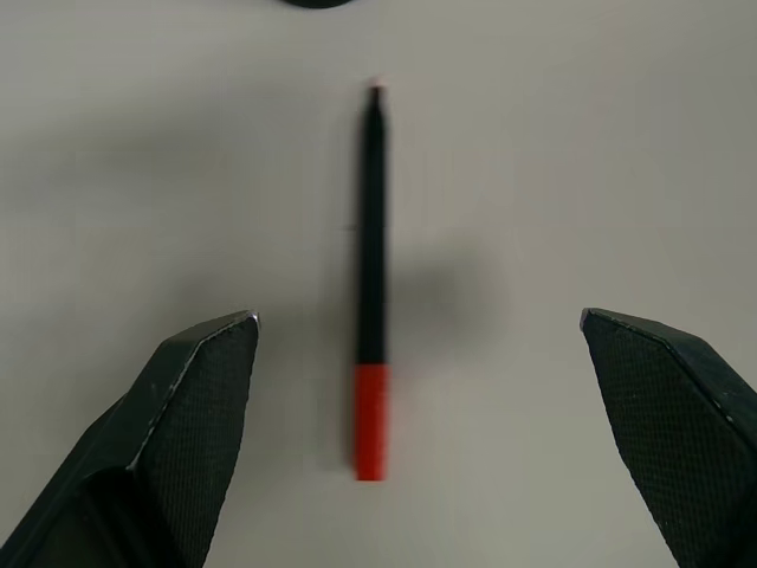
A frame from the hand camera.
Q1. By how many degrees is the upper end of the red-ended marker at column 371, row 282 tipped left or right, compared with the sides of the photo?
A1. 0 degrees.

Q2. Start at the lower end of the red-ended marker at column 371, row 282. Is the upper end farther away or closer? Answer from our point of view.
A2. Farther away.

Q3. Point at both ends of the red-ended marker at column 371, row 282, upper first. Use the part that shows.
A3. column 373, row 83 and column 370, row 481

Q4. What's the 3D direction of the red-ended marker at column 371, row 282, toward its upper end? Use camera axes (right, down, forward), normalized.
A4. [0.00, -0.96, 0.29]

